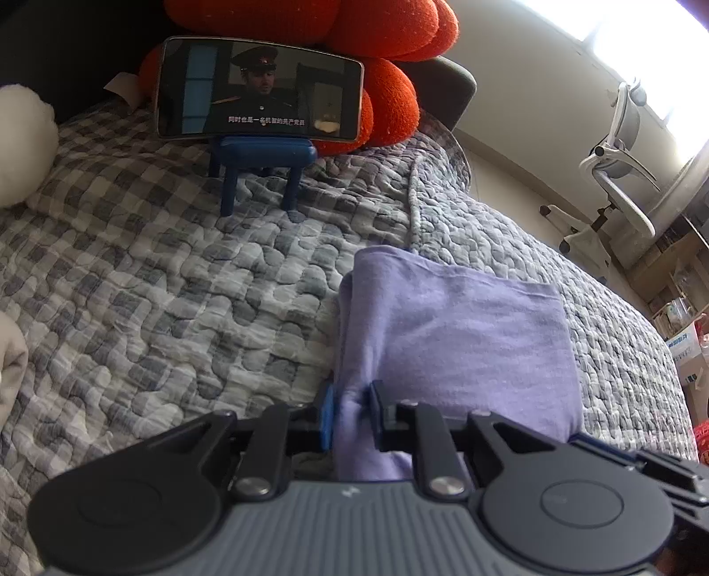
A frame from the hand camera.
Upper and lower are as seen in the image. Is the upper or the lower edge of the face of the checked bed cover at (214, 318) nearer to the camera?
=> The lower edge
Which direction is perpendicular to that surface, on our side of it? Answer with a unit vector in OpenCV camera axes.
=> [0.31, -0.60, -0.74]
